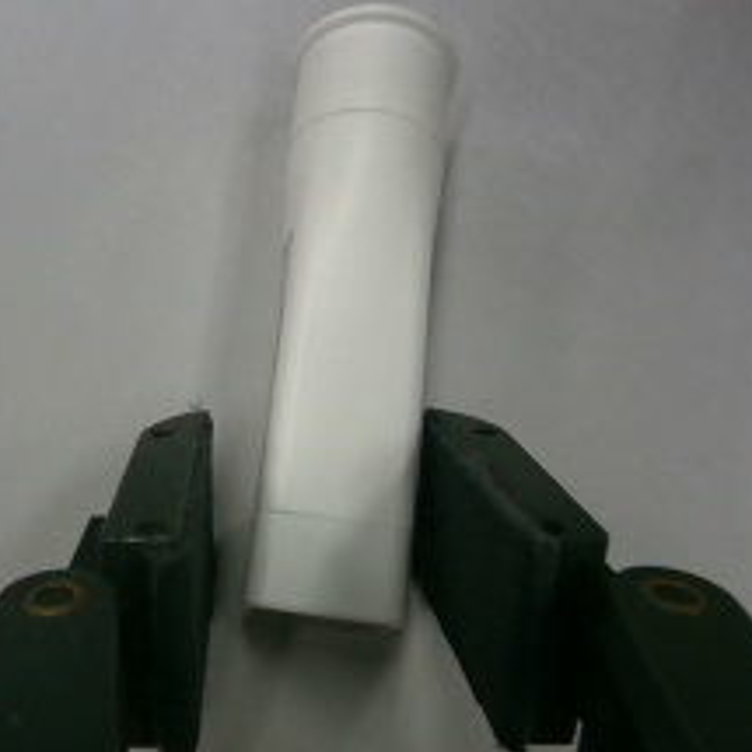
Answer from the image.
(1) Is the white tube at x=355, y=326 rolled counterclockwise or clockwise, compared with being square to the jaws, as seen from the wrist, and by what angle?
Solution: 9 degrees CW
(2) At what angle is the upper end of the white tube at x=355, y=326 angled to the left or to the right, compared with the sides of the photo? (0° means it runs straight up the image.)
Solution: 6 degrees right
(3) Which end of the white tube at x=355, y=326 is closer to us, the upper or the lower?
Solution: lower
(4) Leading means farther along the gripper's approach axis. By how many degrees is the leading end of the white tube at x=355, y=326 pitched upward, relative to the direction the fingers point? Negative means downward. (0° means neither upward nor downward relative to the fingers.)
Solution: 54
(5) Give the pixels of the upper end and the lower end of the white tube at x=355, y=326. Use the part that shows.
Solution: x=386, y=5 and x=325, y=618
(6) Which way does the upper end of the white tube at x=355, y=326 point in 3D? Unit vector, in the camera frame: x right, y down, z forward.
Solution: x=0.08, y=-0.92, z=0.38
